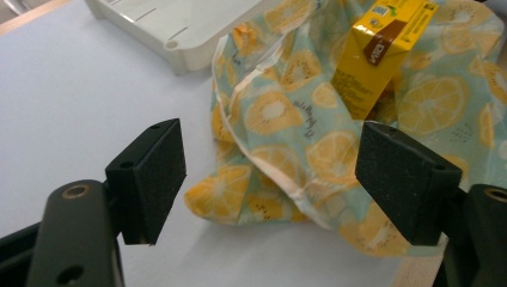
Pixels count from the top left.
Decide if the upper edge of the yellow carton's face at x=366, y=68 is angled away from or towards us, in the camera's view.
Towards.
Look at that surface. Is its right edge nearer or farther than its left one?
Nearer.
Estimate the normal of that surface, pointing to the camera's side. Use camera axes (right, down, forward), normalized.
x=-0.58, y=0.68, z=-0.45
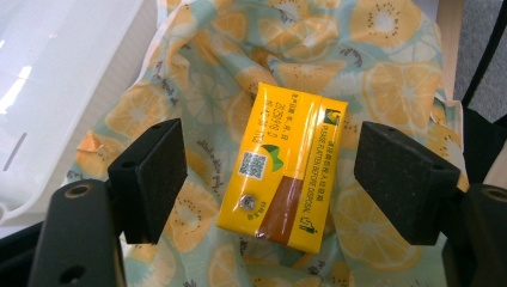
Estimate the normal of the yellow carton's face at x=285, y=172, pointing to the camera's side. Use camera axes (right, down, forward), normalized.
x=-0.02, y=-0.28, z=-0.96
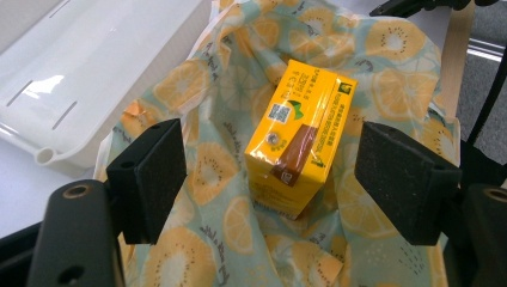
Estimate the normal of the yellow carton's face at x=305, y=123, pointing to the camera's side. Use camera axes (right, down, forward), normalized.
x=0.00, y=-0.40, z=-0.92
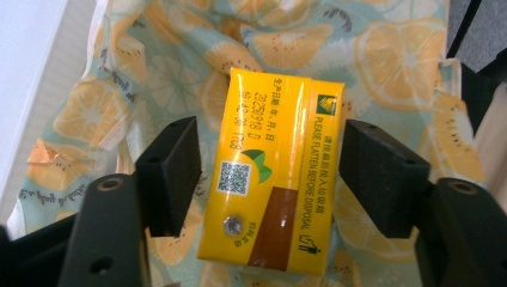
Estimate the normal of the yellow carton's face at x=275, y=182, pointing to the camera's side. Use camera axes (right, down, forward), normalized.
x=0.01, y=-0.17, z=-0.99
